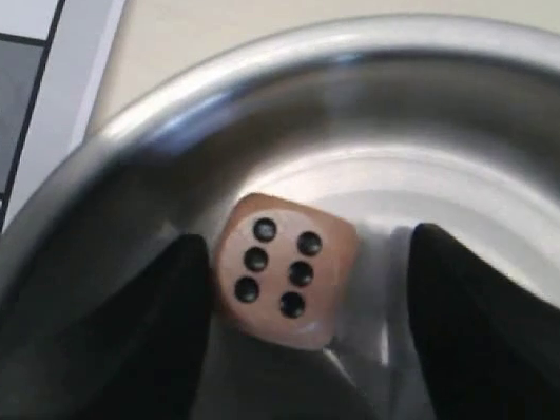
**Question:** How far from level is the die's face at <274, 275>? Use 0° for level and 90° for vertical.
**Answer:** 3°

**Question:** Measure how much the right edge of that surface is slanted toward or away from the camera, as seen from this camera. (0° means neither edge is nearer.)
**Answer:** Toward the camera by 5°

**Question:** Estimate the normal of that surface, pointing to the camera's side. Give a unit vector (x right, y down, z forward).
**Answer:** [-0.08, -0.02, -1.00]

